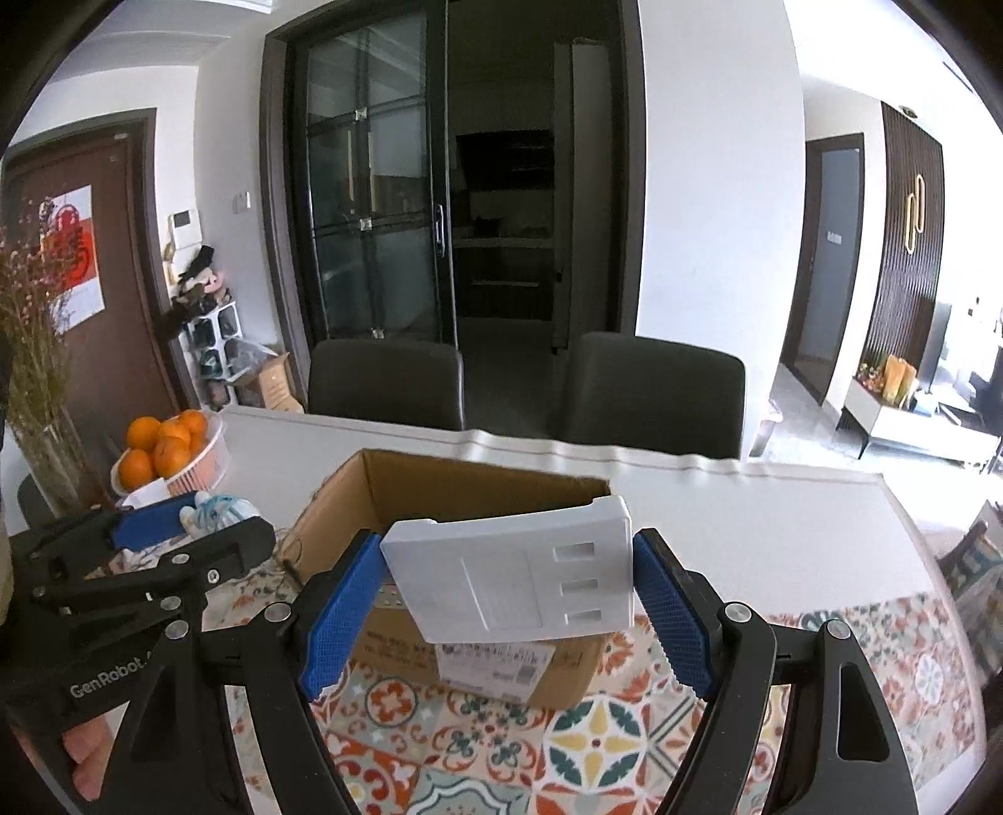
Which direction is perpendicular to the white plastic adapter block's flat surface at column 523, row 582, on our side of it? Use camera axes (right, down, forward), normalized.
(-0.10, 0.27, -0.96)
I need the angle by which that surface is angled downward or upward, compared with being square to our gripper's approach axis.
downward by 4°
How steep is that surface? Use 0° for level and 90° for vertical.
76°
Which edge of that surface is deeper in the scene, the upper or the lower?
the lower edge
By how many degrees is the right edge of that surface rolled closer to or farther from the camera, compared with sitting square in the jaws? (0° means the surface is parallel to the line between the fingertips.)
closer to the camera by 5°
